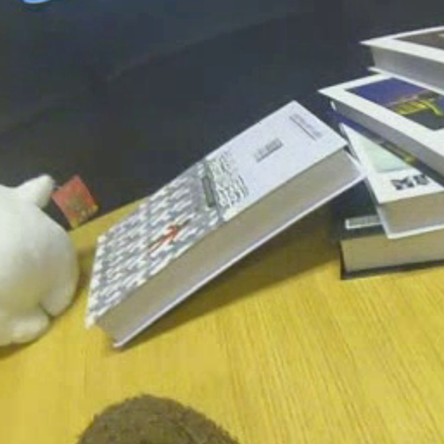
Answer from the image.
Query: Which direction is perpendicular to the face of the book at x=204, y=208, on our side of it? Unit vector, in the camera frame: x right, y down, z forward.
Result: x=-0.62, y=-0.67, z=-0.40
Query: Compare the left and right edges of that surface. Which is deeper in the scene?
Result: Left.
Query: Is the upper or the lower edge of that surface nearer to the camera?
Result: Lower.
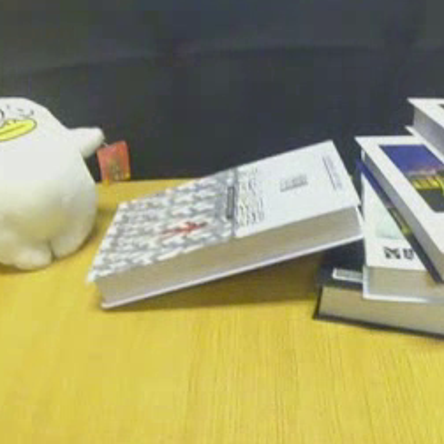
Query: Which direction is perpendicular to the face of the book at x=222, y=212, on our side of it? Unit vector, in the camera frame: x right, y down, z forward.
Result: x=-0.36, y=-0.83, z=-0.42
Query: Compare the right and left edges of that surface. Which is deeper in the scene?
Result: Left.
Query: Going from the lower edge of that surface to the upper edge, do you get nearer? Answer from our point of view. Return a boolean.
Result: False
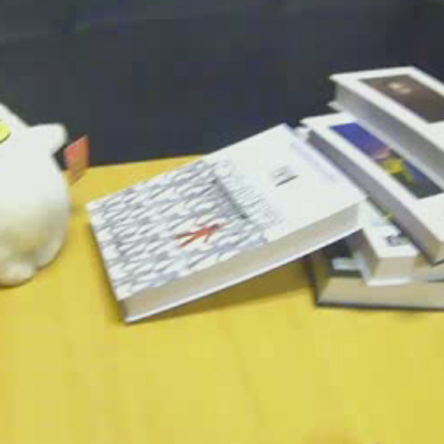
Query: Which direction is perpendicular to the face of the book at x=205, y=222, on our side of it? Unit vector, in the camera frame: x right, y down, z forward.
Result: x=-0.19, y=-0.77, z=-0.61
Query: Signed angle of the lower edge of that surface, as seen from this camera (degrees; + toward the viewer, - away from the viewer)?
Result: 52
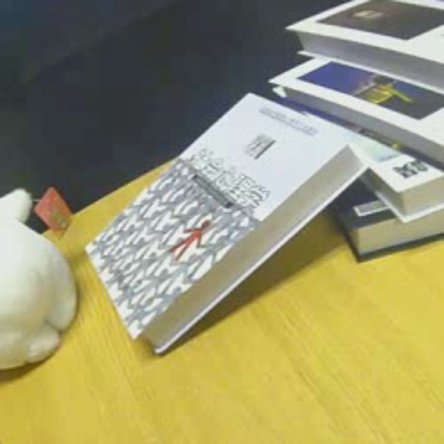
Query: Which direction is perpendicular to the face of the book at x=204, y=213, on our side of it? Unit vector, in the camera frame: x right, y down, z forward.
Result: x=-0.59, y=-0.57, z=-0.58
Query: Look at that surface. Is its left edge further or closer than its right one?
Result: Further.
